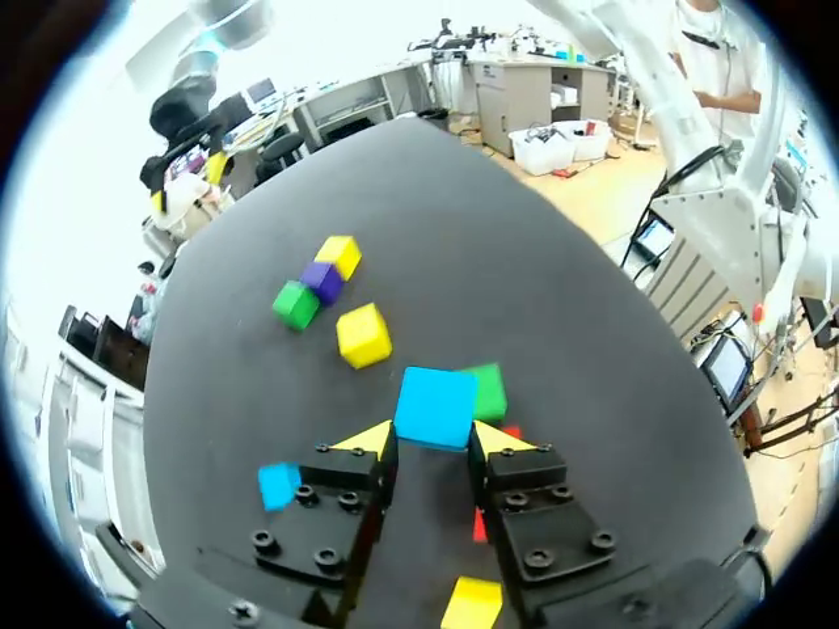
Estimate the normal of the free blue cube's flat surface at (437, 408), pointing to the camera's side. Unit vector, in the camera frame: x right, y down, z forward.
x=-0.09, y=-0.52, z=-0.85
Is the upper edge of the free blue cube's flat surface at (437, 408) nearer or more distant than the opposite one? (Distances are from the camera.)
More distant.
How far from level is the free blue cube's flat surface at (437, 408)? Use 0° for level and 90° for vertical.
8 degrees.
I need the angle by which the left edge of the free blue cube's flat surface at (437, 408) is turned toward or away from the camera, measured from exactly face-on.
2 degrees away from the camera.
